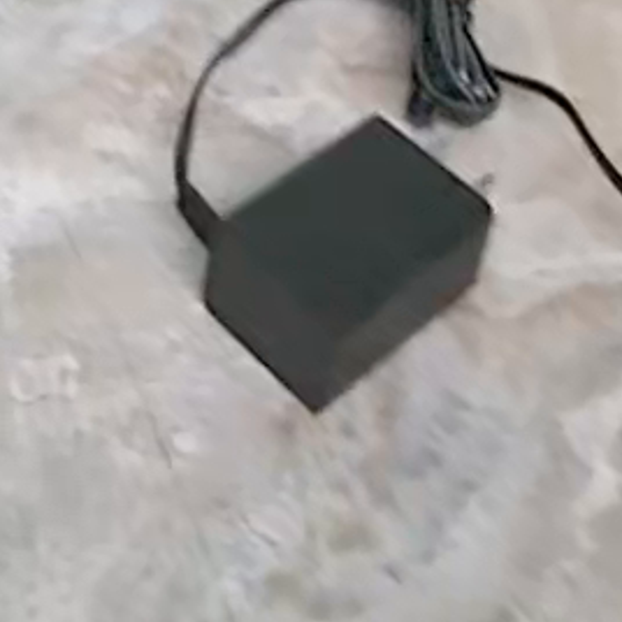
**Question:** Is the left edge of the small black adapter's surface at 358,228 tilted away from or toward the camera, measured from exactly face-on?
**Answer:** toward the camera

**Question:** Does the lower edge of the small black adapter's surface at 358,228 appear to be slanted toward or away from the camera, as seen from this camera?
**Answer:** toward the camera

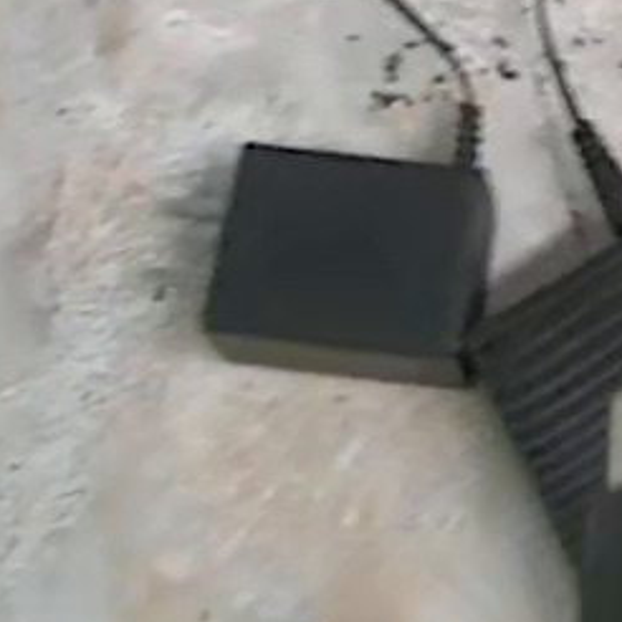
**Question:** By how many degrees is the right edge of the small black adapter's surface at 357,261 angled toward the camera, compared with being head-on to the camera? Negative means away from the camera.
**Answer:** 10

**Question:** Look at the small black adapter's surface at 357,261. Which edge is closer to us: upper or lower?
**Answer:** the lower edge

